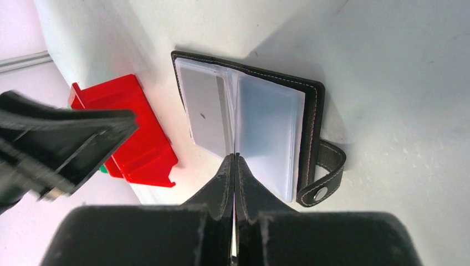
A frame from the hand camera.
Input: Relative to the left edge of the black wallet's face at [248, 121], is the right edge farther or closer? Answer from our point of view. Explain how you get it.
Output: Normal (right, down, forward): (-0.67, 0.41, -0.62)
Result: closer
